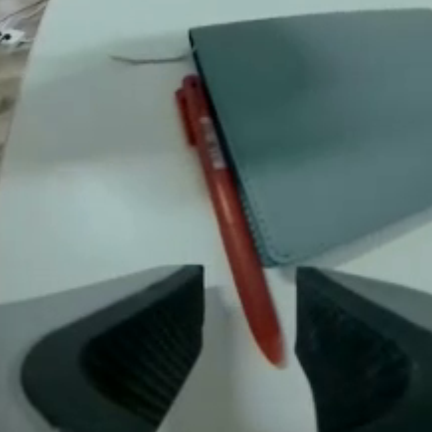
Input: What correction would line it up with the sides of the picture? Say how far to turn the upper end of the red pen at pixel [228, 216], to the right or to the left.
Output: turn it right by 19 degrees
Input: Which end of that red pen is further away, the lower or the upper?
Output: upper
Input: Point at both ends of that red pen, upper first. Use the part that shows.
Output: [184, 76] and [282, 365]
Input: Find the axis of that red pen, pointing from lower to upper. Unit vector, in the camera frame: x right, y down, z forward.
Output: [-0.29, -0.91, 0.31]
